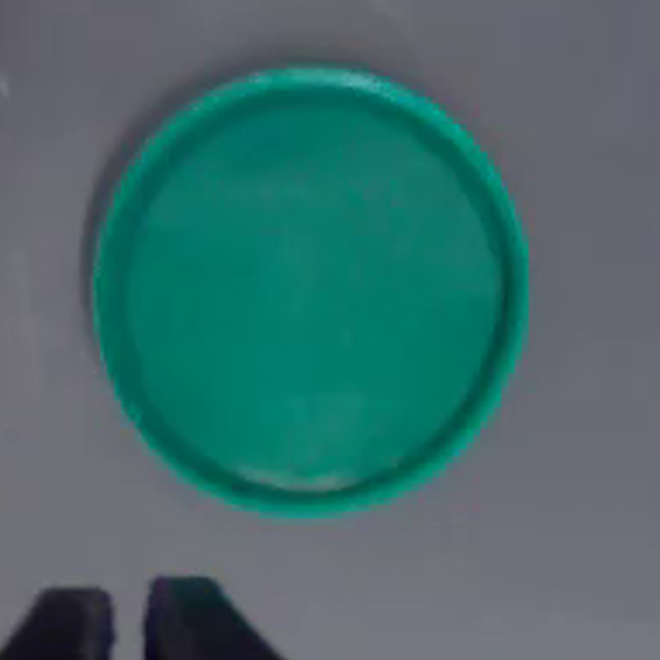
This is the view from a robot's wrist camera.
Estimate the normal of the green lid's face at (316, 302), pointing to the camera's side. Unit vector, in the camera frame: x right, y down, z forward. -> x=0.22, y=-0.06, z=-0.97
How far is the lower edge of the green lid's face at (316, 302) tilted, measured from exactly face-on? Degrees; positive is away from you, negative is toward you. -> -5
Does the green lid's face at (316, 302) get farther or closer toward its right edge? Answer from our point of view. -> farther
